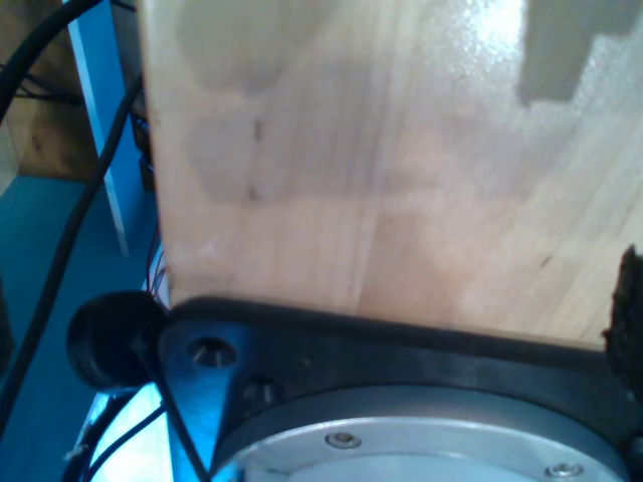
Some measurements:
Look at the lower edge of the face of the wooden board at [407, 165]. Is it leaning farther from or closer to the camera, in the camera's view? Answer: farther
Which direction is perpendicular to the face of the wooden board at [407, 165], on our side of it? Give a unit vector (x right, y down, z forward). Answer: [-0.08, 0.68, -0.73]
